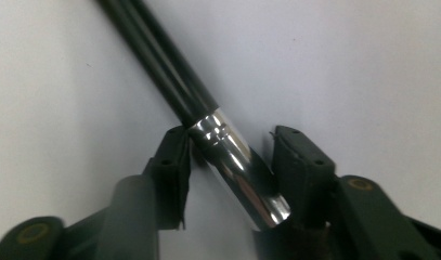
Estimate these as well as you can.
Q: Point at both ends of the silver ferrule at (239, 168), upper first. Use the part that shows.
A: (202, 119) and (279, 223)
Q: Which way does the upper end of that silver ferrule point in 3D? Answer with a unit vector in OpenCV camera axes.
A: (-0.59, -0.80, -0.05)
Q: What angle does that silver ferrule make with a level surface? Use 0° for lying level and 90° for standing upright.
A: 5 degrees
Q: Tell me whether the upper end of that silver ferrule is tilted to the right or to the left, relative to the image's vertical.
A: to the left
